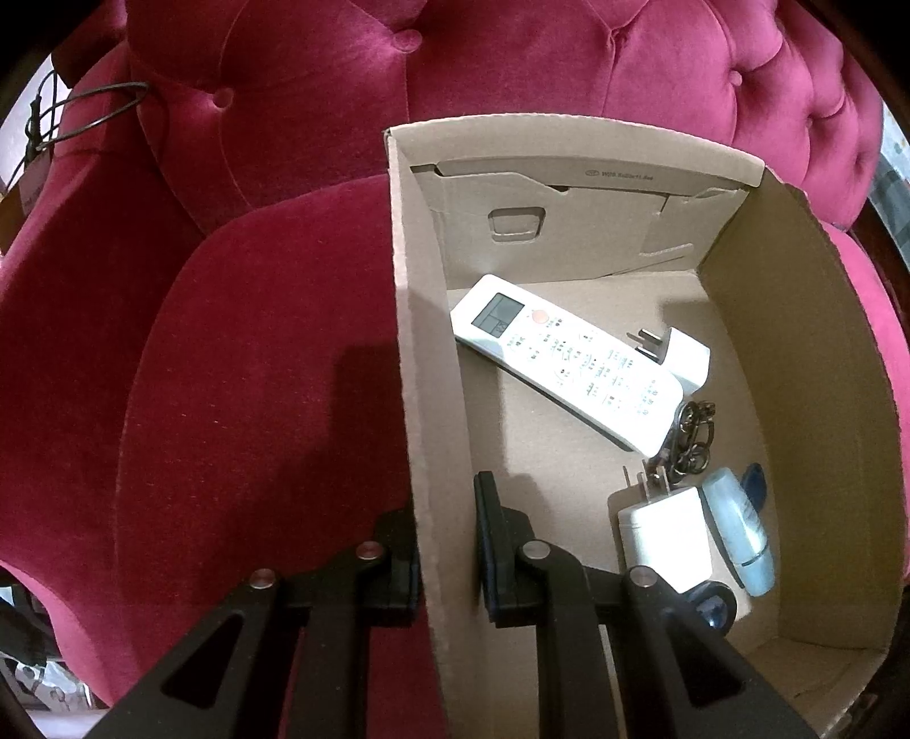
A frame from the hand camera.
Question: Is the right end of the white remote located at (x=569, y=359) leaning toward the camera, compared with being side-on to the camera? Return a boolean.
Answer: True

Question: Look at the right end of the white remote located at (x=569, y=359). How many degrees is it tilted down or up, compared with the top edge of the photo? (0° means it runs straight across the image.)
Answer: 32 degrees down.

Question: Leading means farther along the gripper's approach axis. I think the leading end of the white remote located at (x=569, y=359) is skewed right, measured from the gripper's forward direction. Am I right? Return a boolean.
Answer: False

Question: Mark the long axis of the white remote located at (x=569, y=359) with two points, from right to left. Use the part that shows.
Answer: (x=673, y=429) and (x=459, y=296)

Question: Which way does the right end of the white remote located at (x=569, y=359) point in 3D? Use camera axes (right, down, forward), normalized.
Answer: x=0.76, y=0.51, z=-0.39

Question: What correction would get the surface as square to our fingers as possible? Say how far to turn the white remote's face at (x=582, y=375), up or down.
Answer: Turn it 38 degrees down.

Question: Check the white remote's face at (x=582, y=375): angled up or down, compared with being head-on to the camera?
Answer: Up.

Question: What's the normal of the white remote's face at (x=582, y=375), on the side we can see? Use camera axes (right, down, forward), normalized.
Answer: x=-0.15, y=-0.43, z=-0.89

